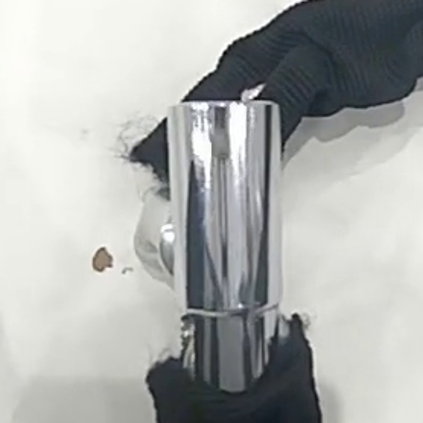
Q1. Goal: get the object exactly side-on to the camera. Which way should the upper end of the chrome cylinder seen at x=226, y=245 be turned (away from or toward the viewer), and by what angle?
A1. Turn it away from the viewer by 7 deg.

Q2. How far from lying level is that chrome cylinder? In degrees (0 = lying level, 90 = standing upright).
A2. 24 deg.

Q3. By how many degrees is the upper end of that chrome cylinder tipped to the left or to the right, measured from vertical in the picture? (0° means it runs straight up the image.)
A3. Left by 2 deg.

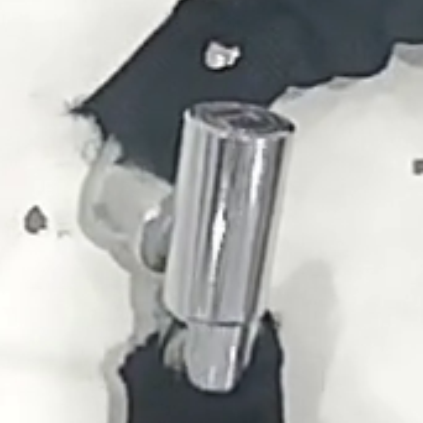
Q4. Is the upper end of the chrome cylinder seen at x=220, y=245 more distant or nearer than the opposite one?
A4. Nearer.

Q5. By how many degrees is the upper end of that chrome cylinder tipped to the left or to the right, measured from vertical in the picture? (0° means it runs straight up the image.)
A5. Right by 6 deg.

